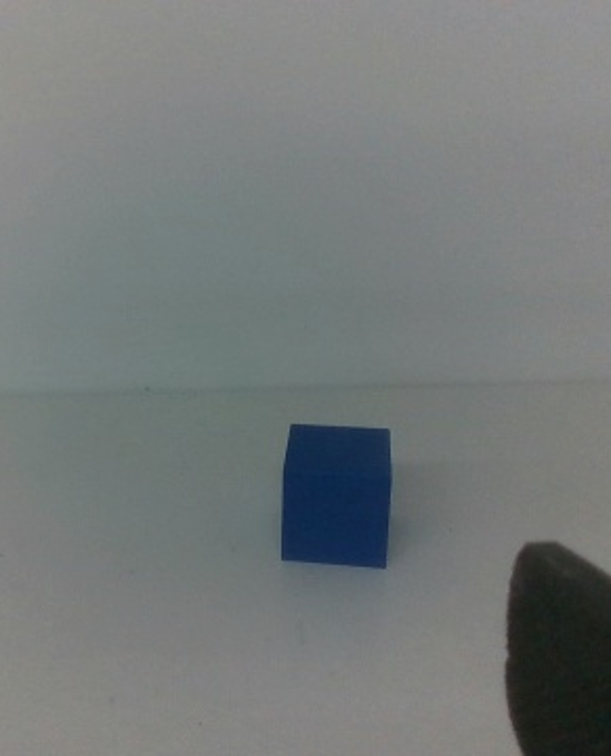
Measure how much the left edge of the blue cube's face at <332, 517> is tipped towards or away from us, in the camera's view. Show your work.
Normal (right, down, forward): (-0.11, 0.39, -0.91)
Result: Away by 6°
